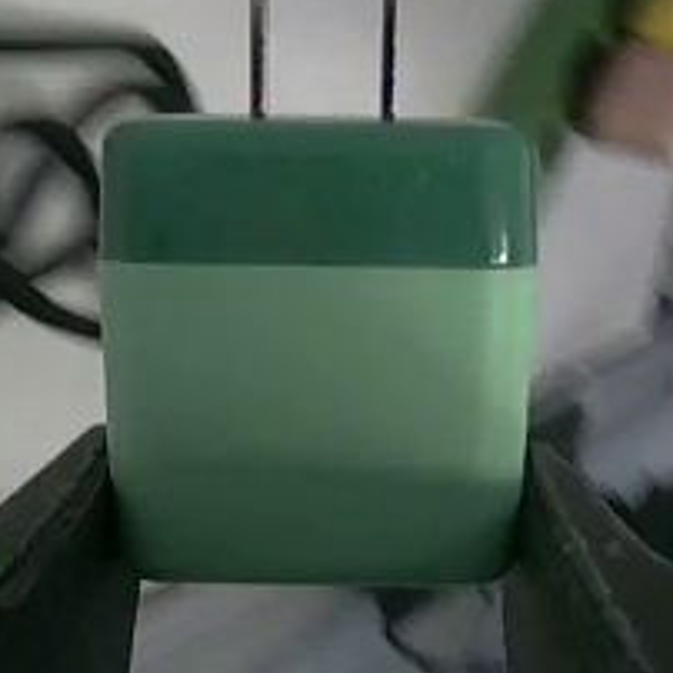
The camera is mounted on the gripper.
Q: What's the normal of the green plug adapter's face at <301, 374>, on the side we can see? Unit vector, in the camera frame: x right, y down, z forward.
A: [-0.07, 0.21, -0.98]
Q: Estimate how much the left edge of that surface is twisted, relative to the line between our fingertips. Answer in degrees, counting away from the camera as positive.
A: 1
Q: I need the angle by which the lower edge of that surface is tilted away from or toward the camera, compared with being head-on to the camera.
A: 14 degrees away
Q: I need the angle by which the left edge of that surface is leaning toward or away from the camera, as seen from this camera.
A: 5 degrees away
